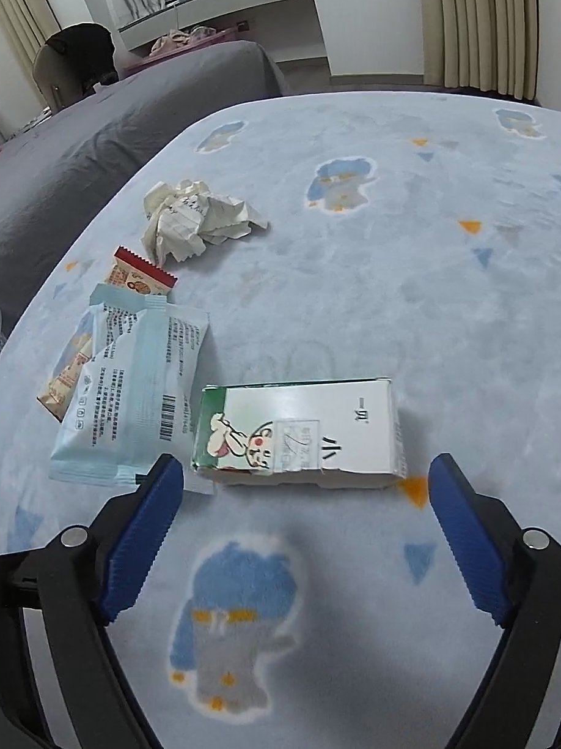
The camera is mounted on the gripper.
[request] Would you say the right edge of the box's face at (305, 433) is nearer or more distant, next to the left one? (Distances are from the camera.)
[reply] nearer
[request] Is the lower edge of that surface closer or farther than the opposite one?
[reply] closer
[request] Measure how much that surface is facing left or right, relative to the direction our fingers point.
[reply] 16 deg left
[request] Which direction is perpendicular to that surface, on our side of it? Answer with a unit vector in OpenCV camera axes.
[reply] [-0.27, -0.40, -0.88]
